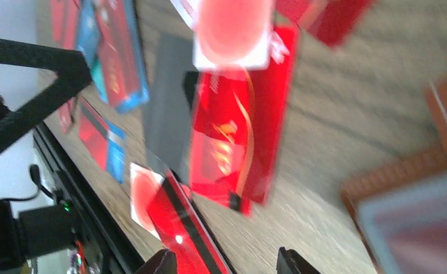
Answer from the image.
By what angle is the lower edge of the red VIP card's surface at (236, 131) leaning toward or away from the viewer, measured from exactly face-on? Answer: 2 degrees away.
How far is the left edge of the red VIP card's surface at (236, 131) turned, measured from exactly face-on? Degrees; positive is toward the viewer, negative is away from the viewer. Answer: -43
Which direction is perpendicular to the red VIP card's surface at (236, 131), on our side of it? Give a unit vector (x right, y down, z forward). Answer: x=-0.72, y=0.05, z=-0.70
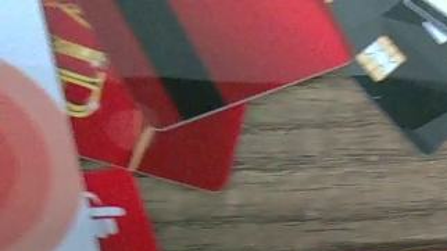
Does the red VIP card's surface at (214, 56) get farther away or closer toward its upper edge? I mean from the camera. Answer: Farther away.
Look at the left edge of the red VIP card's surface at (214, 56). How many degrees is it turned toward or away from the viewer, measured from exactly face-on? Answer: 1 degree away.
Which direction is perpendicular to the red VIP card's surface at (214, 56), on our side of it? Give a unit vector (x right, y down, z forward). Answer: x=-0.02, y=-0.40, z=-0.92
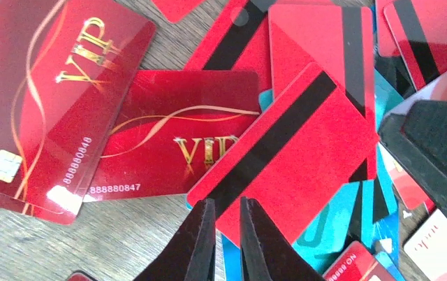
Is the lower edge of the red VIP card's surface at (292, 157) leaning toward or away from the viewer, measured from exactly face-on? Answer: Away.
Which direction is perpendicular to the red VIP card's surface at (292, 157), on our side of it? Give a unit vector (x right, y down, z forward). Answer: x=0.21, y=0.14, z=-0.97
